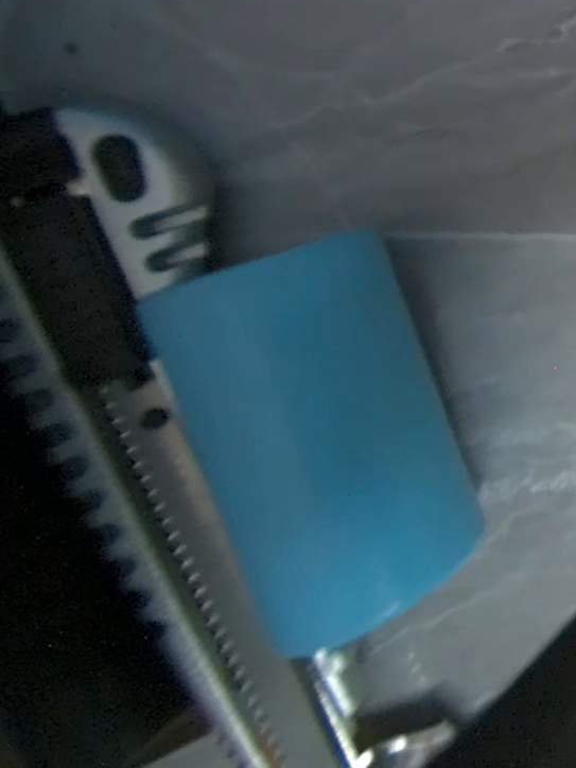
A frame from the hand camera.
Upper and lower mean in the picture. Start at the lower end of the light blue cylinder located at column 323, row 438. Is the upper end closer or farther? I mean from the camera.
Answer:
Closer.
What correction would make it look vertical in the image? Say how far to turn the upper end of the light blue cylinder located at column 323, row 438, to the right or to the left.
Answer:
Turn it 22° right.
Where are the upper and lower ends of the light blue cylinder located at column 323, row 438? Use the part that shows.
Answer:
column 252, row 261 and column 394, row 616
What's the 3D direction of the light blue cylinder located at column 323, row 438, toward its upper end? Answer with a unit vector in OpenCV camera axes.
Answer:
x=-0.37, y=-0.92, z=-0.10
